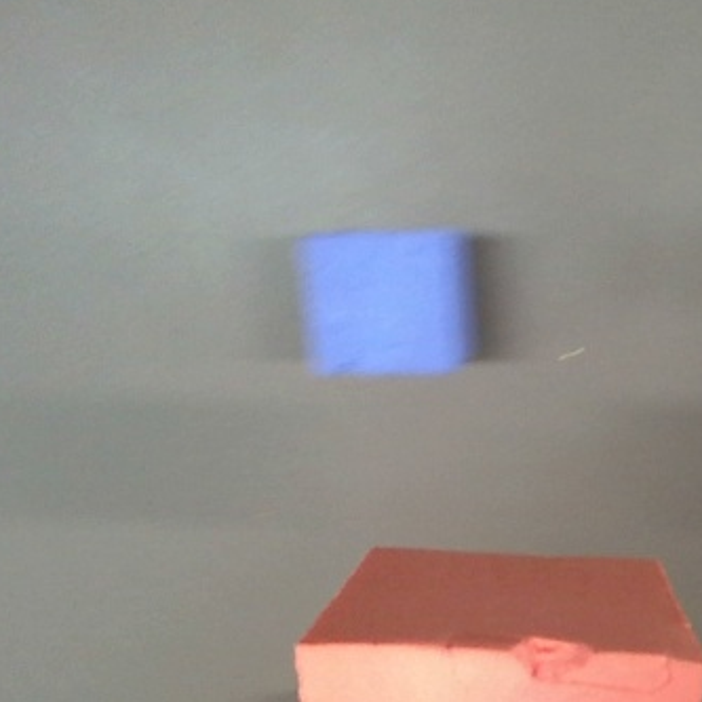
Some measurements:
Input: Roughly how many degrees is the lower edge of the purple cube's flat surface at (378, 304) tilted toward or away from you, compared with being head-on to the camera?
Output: Away by 7°.
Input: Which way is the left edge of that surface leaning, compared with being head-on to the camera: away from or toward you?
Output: Away.
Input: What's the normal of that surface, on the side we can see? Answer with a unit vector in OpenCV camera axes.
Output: x=-0.25, y=0.16, z=-0.95
